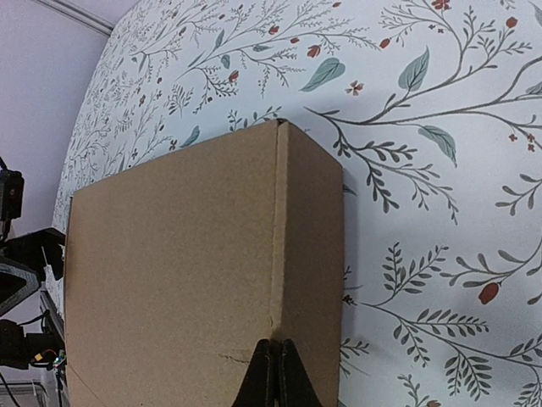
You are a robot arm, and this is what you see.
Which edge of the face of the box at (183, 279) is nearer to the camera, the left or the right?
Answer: right
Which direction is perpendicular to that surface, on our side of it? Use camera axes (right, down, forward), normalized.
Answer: x=-0.54, y=-0.20, z=-0.82
